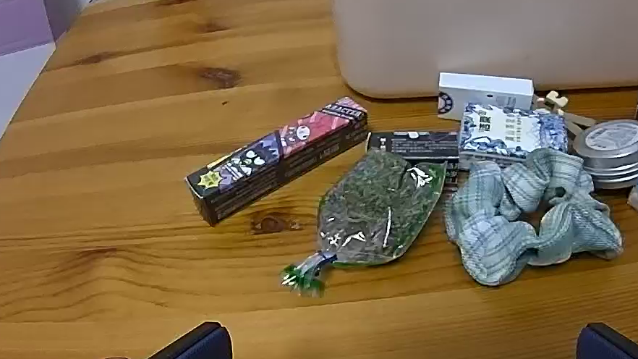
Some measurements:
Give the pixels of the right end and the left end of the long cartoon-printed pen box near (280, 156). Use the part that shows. (365, 110) and (196, 205)
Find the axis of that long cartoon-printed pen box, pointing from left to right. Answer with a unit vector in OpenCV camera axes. (0.81, -0.48, 0.34)
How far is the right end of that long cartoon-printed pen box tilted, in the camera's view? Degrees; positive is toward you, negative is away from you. -18
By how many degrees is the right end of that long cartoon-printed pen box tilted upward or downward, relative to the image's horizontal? upward by 29 degrees
